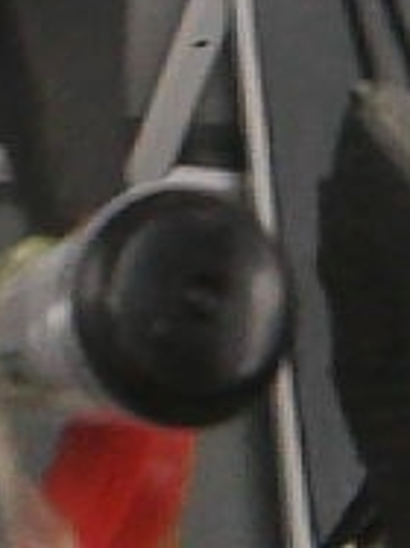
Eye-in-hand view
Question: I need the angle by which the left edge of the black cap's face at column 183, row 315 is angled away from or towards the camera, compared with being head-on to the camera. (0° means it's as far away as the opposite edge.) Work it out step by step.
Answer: Normal (right, down, forward): (0.36, 0.08, -0.93)
Result: towards by 20 deg

